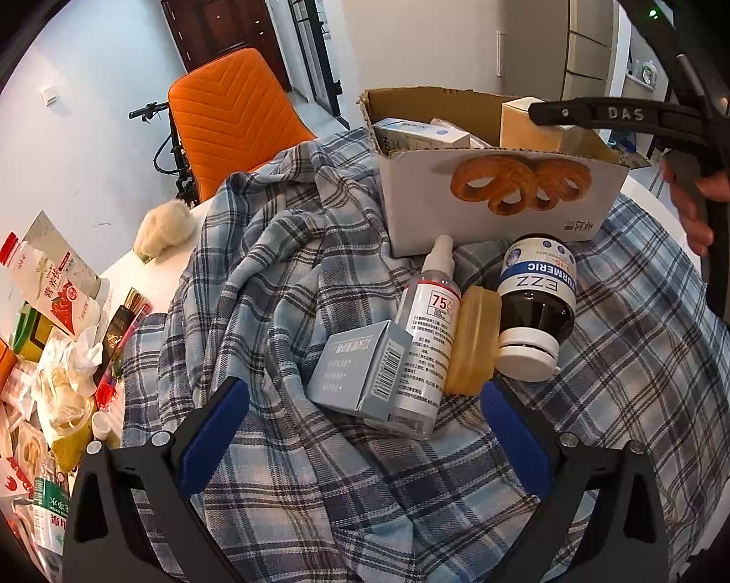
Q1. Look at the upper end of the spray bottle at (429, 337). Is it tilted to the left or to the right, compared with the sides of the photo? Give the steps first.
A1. Ends: upper (442, 235); lower (410, 437)
Result: Right

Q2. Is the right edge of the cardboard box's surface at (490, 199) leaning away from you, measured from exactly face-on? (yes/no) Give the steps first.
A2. Normal (right, down, forward): [0.07, 0.83, -0.55]
Result: Yes

